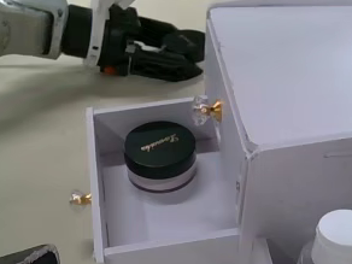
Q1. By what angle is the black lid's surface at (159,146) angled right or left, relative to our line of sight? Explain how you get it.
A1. Normal (right, down, forward): [-0.06, -0.75, -0.66]
Result: Left by 7°

